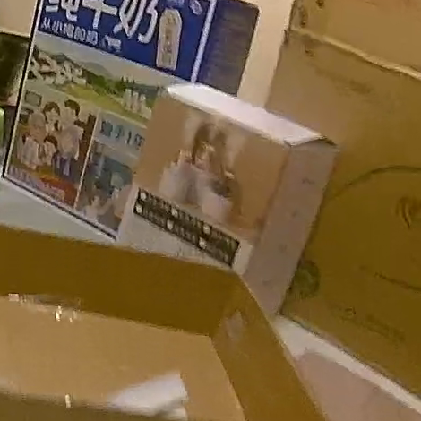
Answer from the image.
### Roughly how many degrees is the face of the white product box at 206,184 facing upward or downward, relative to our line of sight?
Downward by 4°.

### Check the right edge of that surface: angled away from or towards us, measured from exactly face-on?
Towards us.

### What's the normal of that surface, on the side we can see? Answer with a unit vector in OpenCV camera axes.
[-0.48, 0.09, -0.87]

